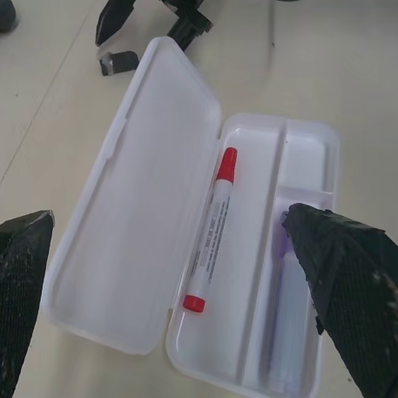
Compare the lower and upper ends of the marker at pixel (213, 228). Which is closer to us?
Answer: The lower end
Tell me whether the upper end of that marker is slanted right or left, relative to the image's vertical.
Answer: Right
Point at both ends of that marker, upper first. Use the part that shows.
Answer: (233, 147) and (192, 311)
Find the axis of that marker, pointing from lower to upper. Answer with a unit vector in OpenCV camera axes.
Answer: [0.24, -0.88, 0.40]
